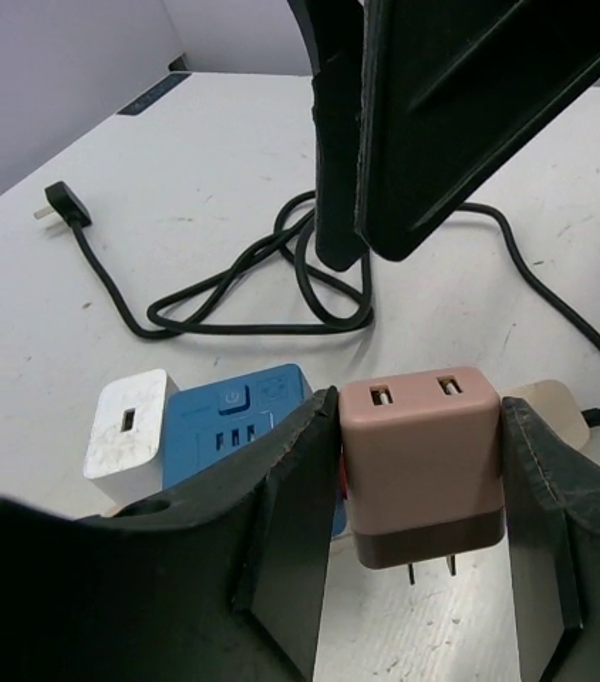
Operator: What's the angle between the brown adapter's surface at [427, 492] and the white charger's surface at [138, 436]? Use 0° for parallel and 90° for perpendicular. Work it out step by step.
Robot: Normal (right, down, forward): x=-0.01, y=0.31, z=-0.95
Other normal: x=-0.31, y=-0.68, z=-0.66
Result: 65°
